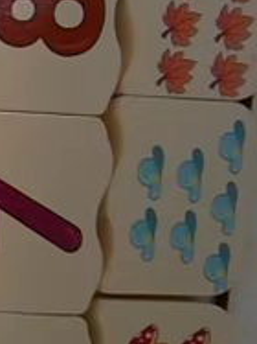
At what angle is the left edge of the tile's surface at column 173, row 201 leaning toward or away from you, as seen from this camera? Toward by 41 deg.
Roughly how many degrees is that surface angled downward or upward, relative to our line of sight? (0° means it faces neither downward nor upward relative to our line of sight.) Down by 7 deg.
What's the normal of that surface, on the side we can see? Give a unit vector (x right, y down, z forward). x=0.63, y=0.06, z=-0.78
